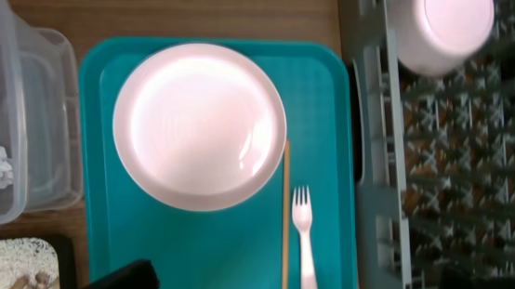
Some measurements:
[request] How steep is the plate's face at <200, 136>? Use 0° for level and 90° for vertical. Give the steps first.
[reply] Normal (right, down, forward): [0.06, -0.06, -1.00]
Up: [0.04, -0.03, -1.00]
Result: 2°
